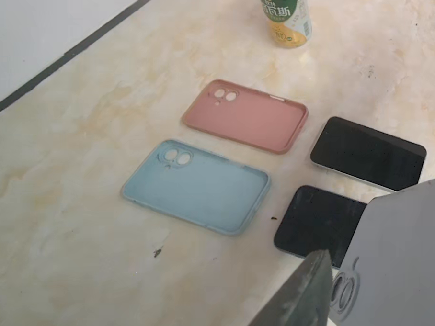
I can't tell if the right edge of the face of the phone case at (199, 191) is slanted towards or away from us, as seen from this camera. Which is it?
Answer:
towards us
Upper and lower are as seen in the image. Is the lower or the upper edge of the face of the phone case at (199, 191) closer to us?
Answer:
the lower edge
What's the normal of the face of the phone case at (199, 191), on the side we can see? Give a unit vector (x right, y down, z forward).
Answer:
(-0.33, -0.46, -0.83)
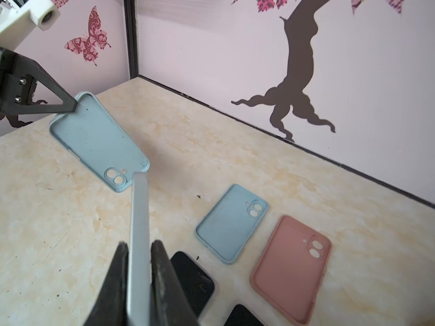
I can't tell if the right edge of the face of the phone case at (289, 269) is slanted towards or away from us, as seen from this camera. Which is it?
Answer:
away from us
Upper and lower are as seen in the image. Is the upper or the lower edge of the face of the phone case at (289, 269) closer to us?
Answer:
the lower edge
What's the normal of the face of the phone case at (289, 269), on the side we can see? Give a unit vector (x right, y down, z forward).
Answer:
(0.17, -0.71, -0.68)
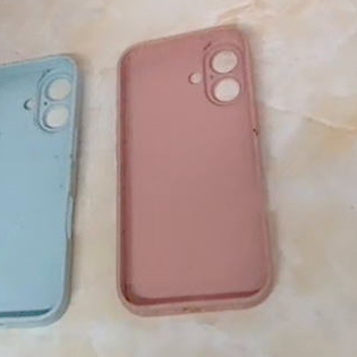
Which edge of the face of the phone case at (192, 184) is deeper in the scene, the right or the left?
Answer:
the left edge
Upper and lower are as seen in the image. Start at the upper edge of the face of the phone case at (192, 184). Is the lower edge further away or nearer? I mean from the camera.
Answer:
nearer
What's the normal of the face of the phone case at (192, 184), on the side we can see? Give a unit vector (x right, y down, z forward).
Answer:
(-0.20, -0.49, -0.85)
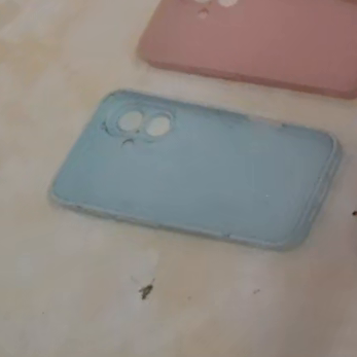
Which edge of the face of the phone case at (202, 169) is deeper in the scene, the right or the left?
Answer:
the left edge
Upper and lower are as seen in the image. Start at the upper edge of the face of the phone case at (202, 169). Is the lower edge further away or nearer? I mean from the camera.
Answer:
nearer
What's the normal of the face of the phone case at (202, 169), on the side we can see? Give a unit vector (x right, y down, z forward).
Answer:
(-0.47, -0.46, -0.75)
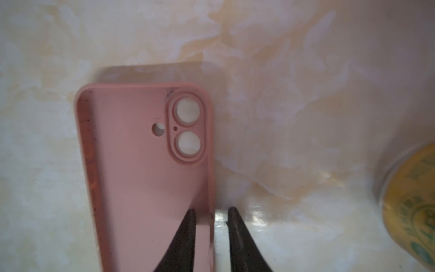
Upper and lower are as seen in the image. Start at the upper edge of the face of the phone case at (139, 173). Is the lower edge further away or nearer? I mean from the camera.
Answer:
further away
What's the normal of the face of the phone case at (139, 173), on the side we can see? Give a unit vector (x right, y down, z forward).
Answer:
(-0.05, 0.22, -0.97)
